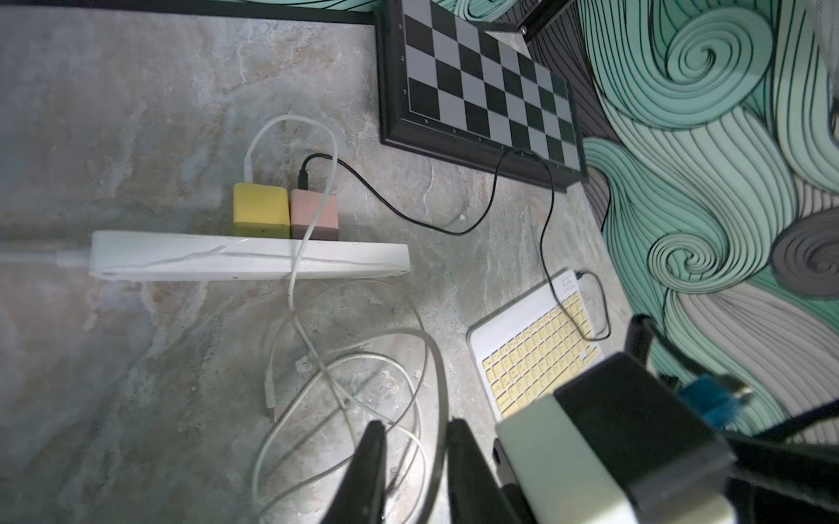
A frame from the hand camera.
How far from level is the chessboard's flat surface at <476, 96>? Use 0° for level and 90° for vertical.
0 degrees
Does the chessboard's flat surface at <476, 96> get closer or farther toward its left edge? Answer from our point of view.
Closer
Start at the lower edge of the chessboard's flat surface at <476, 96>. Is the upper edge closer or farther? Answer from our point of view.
Farther
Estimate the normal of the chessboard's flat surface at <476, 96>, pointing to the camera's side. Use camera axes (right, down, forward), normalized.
(0.51, -0.20, -0.83)
